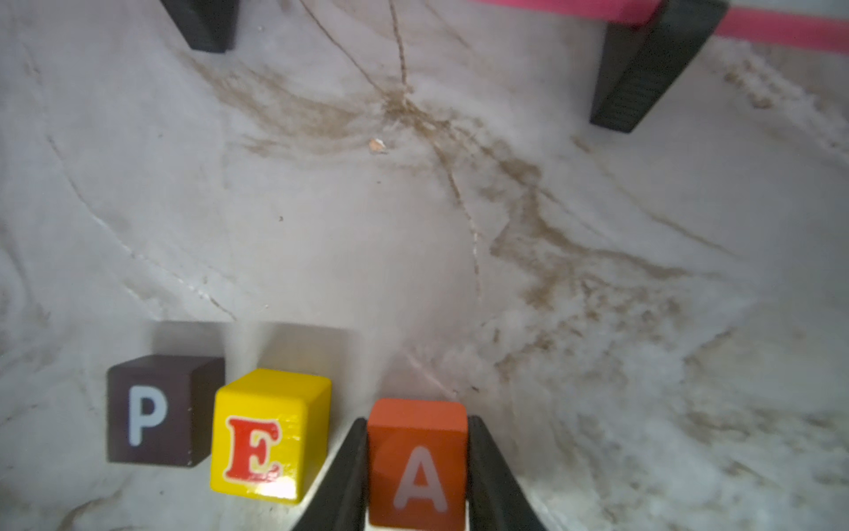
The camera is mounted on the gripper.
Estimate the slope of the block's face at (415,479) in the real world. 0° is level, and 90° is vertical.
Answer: 5 degrees.
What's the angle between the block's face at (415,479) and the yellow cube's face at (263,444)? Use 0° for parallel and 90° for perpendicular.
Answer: 5 degrees.
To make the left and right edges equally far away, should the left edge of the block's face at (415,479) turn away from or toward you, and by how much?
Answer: Turn it toward me by 4 degrees.
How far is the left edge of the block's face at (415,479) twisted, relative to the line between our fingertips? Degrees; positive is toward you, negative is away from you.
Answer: -3
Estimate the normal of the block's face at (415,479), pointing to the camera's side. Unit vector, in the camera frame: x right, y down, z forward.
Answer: x=-0.04, y=-0.08, z=-1.00
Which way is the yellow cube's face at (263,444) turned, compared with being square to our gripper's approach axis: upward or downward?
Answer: Up.
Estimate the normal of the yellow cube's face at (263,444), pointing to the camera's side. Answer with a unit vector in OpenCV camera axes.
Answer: x=-0.06, y=0.00, z=-1.00
